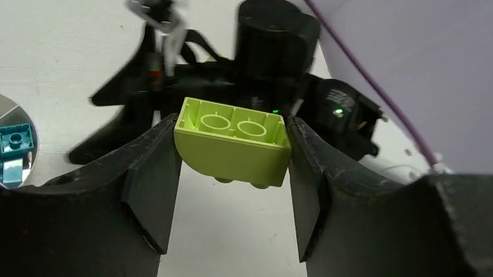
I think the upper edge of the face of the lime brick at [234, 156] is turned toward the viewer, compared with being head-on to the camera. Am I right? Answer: Yep
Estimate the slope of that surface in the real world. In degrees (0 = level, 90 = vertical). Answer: 65°
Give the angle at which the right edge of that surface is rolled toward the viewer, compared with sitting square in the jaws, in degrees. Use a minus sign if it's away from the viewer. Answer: 1
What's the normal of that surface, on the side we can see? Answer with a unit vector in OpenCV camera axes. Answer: [-0.03, 0.60, -0.80]
